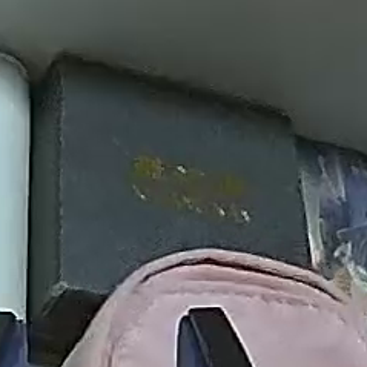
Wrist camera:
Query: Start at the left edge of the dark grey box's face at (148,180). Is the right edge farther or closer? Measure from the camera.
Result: farther
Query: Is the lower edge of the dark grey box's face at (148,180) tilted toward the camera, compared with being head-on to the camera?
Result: yep
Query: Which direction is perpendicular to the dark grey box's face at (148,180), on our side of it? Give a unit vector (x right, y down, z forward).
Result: (0.45, -0.53, -0.72)
